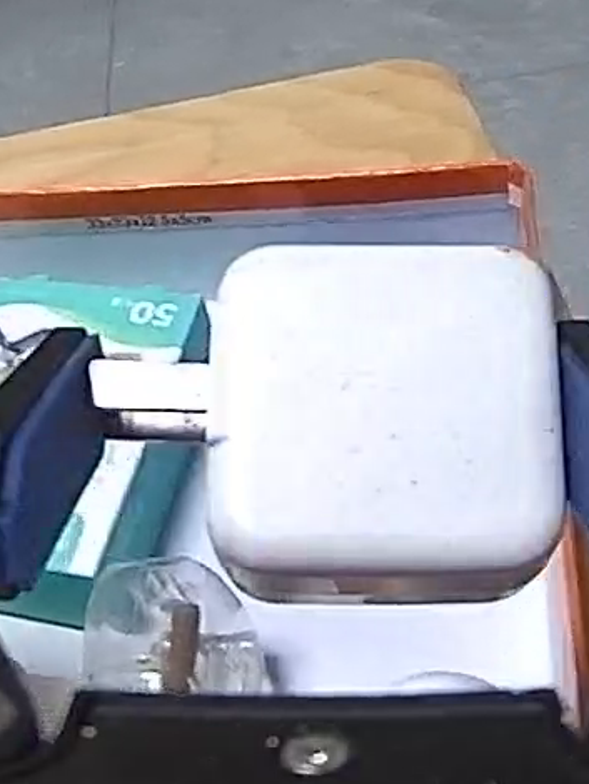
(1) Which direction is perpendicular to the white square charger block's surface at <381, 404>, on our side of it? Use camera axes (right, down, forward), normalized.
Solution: (-0.10, -0.47, -0.88)
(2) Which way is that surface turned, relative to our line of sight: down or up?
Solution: up
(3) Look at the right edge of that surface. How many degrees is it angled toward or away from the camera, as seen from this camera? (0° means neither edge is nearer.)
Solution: 3° toward the camera
